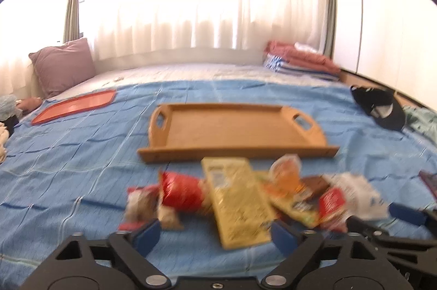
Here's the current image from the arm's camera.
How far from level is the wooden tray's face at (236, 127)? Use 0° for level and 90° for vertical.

1 deg

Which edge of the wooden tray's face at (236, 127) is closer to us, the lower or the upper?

the lower edge

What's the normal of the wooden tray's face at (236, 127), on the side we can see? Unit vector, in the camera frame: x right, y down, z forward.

[0.04, -0.87, -0.49]

